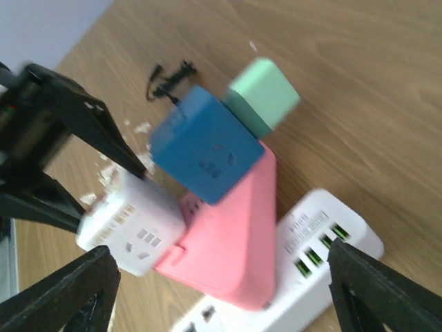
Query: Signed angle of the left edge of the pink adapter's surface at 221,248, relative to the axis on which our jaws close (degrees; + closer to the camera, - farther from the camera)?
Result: -38
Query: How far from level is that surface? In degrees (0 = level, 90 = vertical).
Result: 19°
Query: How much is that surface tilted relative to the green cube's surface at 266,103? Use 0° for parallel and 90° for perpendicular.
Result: 81°
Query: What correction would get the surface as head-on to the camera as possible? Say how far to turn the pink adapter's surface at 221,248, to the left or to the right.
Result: turn it right by 42°
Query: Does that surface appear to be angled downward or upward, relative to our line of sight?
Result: up
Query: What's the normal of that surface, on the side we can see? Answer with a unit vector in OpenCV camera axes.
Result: (-0.62, -0.56, -0.55)
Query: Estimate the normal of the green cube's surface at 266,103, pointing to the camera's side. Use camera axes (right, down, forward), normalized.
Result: (0.28, 0.30, -0.91)
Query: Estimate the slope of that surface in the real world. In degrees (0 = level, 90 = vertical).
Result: 62°
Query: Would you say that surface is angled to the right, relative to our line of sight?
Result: yes
